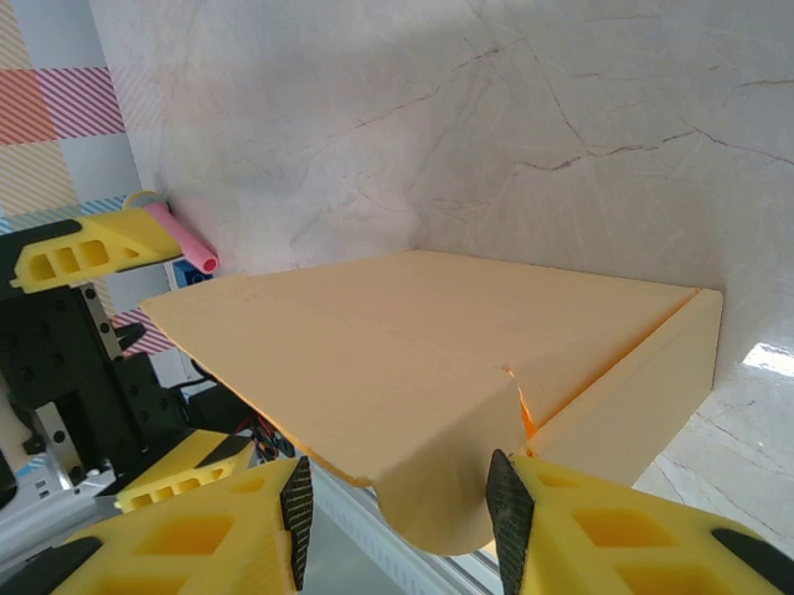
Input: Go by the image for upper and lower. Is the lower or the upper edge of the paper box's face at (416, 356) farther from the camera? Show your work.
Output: Normal (right, down, forward): x=-0.07, y=-0.96, z=-0.28
Result: the upper edge
